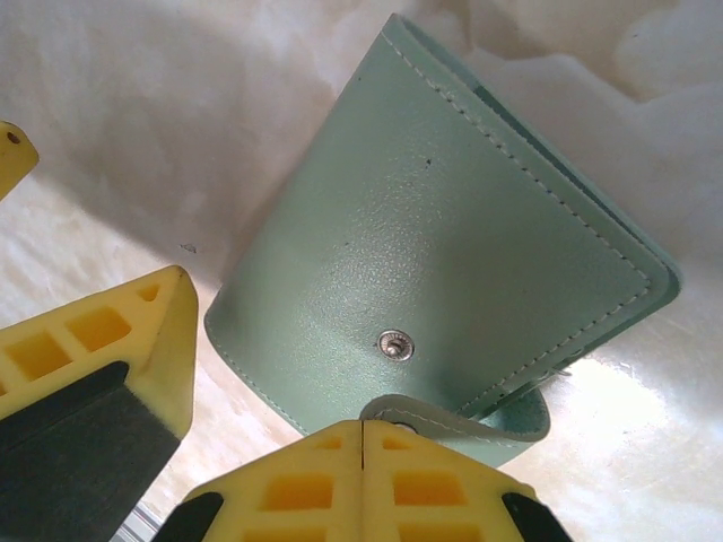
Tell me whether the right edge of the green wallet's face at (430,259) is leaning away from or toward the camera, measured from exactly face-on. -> toward
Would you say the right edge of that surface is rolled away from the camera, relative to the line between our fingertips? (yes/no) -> no
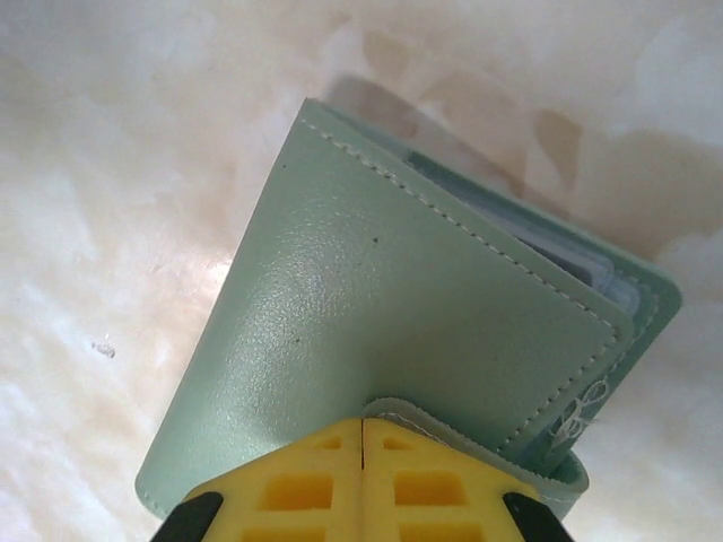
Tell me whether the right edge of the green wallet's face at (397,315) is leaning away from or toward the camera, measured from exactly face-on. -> toward
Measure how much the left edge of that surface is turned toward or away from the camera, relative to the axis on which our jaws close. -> 13° away
